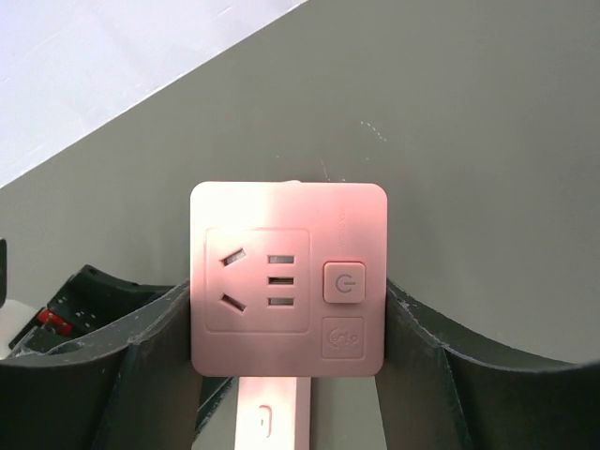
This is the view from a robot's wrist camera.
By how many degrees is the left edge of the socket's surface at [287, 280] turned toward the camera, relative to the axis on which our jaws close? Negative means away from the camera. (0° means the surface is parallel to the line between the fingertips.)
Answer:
1
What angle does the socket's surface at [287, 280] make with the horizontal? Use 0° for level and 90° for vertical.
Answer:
30°
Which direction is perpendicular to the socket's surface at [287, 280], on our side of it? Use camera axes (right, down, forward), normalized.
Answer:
(0.02, -0.05, -1.00)
